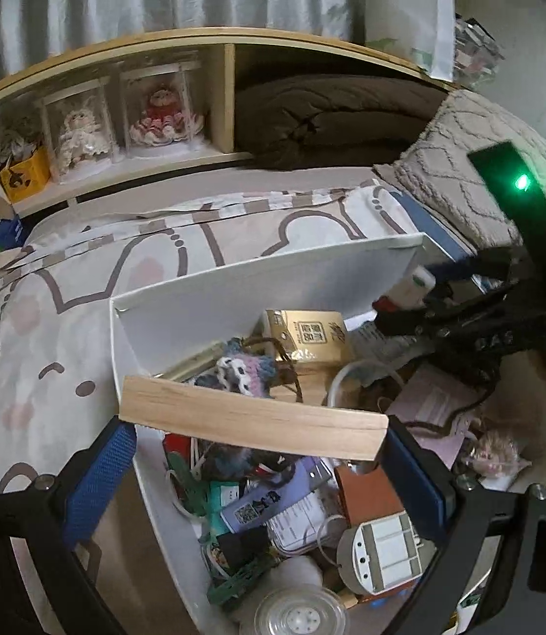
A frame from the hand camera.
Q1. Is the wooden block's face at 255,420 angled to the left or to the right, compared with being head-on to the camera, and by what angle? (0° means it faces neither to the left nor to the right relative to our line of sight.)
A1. 0 degrees

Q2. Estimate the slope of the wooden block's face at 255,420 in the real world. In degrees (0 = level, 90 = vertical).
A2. 22 degrees

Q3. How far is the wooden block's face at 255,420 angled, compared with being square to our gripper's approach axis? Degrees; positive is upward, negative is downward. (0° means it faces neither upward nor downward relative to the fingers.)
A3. 27

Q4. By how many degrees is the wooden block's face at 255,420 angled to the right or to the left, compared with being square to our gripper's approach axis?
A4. 1 degree to the left

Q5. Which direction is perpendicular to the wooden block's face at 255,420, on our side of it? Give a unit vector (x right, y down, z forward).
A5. (0.06, -0.26, -0.96)

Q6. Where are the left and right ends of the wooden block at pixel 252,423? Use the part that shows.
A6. 120,394 and 385,440

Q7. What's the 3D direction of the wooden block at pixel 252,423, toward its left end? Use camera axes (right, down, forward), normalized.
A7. (-0.99, -0.17, -0.02)

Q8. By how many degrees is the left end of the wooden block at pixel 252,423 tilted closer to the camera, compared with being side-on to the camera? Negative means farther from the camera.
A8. 1

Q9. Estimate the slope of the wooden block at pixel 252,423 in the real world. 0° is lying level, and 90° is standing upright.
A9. 0 degrees

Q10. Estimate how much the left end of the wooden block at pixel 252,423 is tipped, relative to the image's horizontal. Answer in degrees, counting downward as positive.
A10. -10

